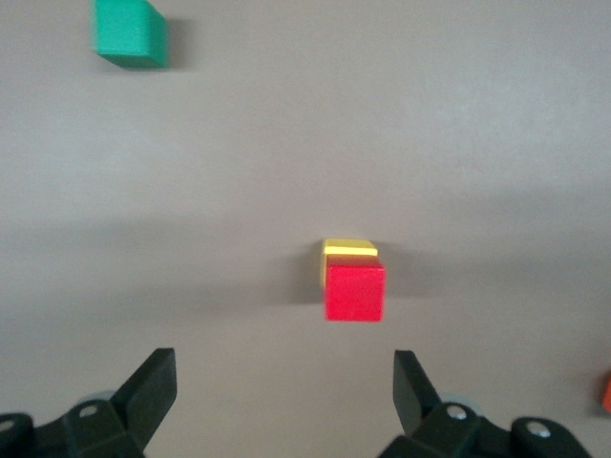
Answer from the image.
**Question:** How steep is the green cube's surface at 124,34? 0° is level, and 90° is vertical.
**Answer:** 3°

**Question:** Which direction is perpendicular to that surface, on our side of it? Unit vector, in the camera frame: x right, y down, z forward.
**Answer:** x=-0.02, y=0.19, z=-0.98

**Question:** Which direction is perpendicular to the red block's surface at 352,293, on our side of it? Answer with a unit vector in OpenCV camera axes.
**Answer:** x=0.02, y=0.17, z=-0.98

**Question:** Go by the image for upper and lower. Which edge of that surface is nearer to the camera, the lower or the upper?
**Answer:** upper

